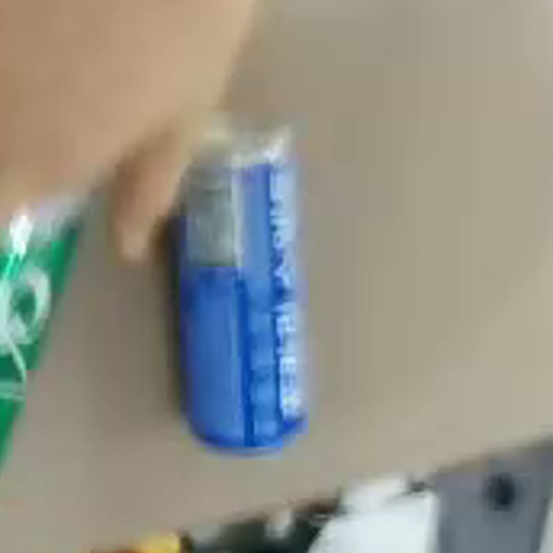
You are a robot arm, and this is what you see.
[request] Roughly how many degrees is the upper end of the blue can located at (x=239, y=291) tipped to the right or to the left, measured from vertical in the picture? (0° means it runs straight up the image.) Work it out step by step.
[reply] Ends: upper (x=230, y=130); lower (x=245, y=452)
Result: left by 3 degrees
